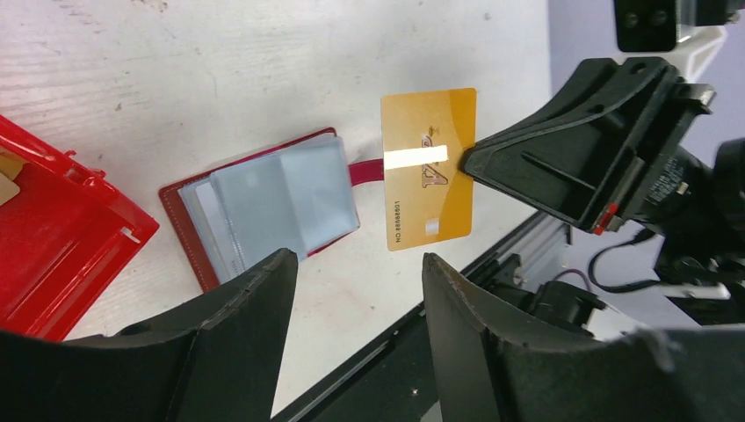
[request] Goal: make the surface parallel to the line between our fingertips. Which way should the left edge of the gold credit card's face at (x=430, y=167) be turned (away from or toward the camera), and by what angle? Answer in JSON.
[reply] {"turn": "away", "degrees": 18}
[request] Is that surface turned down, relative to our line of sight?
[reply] yes
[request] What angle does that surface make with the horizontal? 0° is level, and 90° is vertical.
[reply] 26°
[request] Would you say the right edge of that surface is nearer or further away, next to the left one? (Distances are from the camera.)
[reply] further away
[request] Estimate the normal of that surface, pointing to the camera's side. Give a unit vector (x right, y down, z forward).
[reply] (0.31, 0.32, -0.90)
